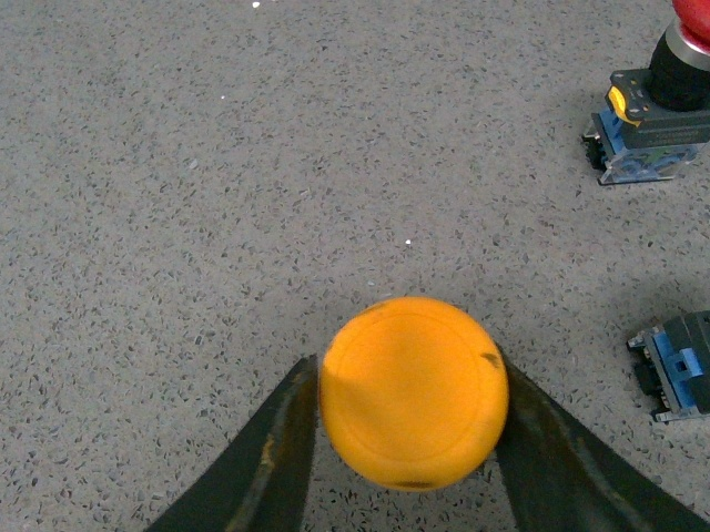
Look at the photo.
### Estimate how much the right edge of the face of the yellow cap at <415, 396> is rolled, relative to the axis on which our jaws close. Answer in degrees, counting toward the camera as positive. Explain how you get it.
Normal (right, down, forward): (-0.14, -0.41, -0.90)
Line between the fingertips: (1.00, 0.02, 0.02)
Result: 9

